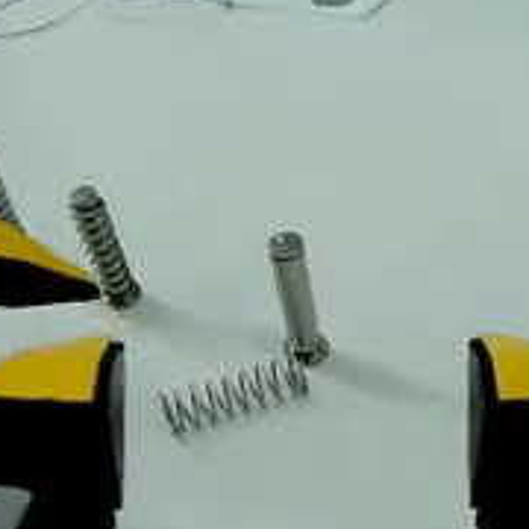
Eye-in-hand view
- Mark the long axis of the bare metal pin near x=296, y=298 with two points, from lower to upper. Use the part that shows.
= x=311, y=364 and x=282, y=232
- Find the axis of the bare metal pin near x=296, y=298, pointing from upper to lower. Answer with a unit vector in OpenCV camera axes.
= [0.17, 0.71, 0.68]
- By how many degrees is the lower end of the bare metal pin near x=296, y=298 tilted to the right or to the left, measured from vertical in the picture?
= 13° to the right
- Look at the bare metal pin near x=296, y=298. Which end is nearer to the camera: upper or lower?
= The upper end
